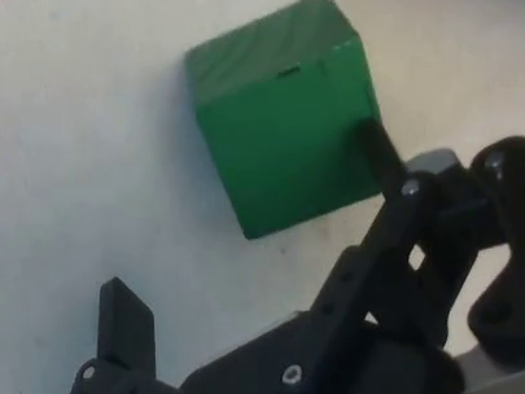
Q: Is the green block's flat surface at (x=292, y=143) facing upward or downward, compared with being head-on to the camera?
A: down
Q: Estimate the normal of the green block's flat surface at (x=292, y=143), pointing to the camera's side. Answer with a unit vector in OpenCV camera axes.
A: (0.08, 0.49, -0.87)
